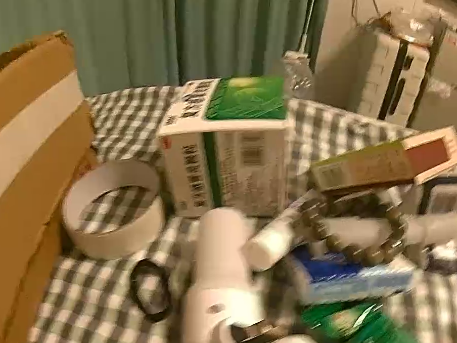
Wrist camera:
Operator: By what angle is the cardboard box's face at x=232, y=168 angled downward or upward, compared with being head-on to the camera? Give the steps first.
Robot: Normal (right, down, forward): (-0.10, 0.59, -0.80)
Result: Down by 36°.
